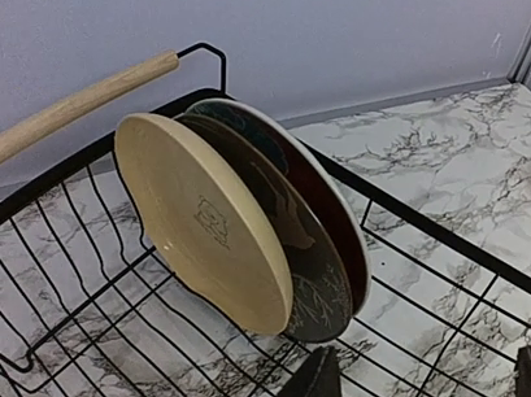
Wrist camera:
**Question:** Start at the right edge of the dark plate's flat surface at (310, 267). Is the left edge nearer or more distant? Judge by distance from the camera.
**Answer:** more distant

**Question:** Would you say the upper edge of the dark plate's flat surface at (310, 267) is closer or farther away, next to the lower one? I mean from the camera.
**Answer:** closer

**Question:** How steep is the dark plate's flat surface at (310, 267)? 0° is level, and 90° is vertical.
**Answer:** 87°

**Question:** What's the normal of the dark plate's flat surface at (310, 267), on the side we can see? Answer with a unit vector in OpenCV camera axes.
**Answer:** [-0.58, 0.57, -0.58]

